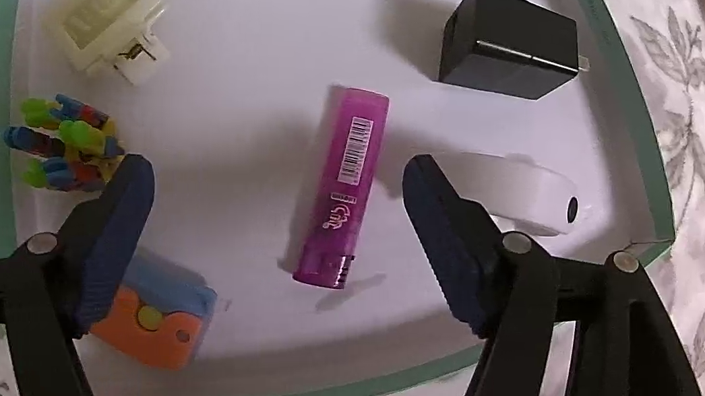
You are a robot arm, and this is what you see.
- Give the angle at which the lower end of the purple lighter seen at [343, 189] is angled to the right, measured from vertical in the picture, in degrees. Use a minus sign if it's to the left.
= -15
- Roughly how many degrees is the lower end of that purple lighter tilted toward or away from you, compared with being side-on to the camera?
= 4 degrees toward me
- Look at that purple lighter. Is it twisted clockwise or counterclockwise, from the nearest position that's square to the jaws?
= Clockwise
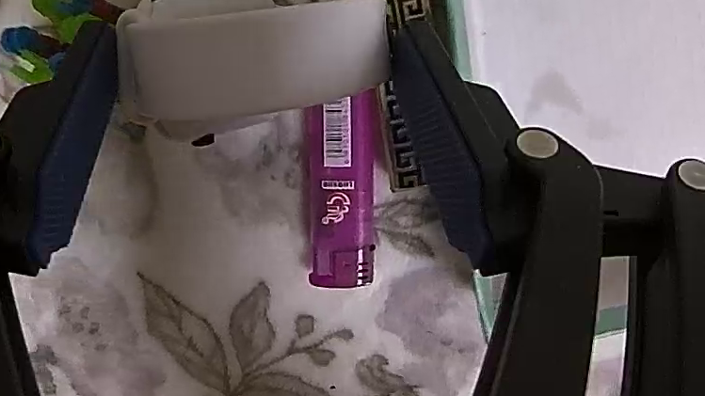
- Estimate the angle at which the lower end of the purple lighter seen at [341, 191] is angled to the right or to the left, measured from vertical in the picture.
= 1 degree to the right
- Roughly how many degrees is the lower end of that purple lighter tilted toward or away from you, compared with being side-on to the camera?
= 14 degrees away from me
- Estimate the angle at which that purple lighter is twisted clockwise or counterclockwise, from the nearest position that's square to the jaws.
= 2 degrees counterclockwise
